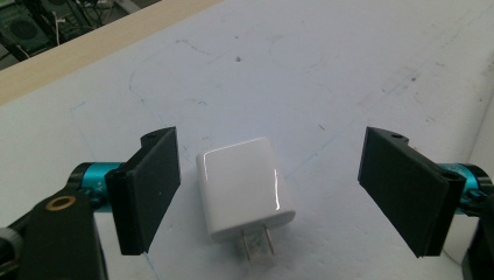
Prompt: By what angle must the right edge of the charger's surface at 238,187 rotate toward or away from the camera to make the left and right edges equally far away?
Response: turn it 7 deg away from the camera

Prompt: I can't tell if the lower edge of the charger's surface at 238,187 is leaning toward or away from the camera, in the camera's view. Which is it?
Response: toward

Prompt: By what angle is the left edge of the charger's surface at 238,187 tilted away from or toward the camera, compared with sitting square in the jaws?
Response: 5 deg away

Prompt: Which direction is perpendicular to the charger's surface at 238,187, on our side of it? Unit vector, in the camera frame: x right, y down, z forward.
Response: x=-0.09, y=-0.50, z=-0.86

